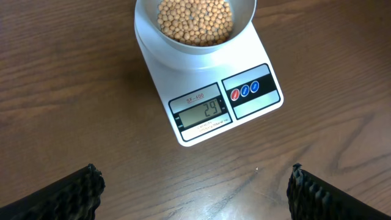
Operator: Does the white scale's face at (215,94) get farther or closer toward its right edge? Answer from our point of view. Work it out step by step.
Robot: Normal (right, down, forward): x=0.13, y=-0.03, z=-0.99
Result: Farther.
